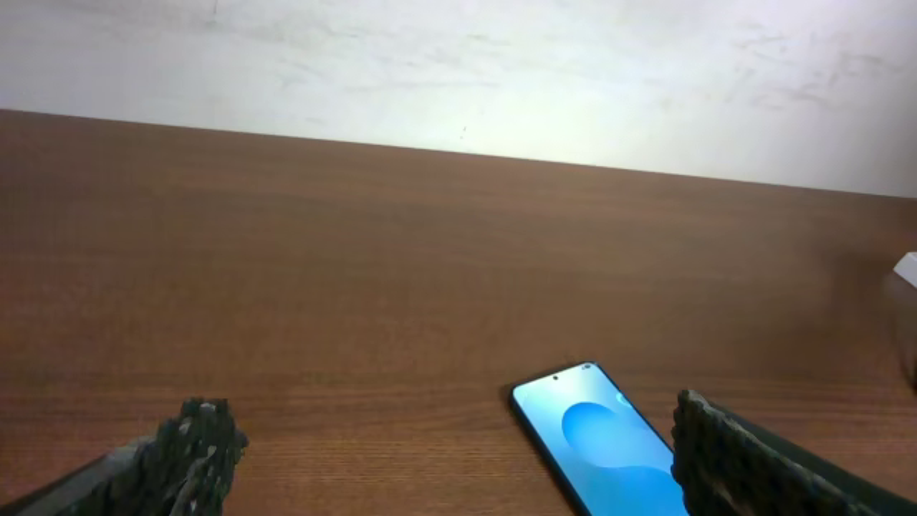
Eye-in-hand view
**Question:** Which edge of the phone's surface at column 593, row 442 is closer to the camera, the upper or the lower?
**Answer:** lower

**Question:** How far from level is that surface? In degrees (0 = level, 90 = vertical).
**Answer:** 2°

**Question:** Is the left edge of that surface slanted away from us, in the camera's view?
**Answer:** no

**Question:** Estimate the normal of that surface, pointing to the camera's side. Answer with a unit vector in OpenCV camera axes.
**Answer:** (0.13, -0.78, -0.61)

